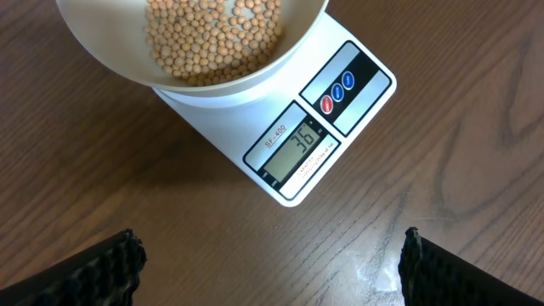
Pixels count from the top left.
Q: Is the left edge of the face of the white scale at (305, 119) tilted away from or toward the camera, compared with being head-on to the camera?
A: toward the camera
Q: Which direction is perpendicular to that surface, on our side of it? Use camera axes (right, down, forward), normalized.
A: [0.08, -0.04, -1.00]
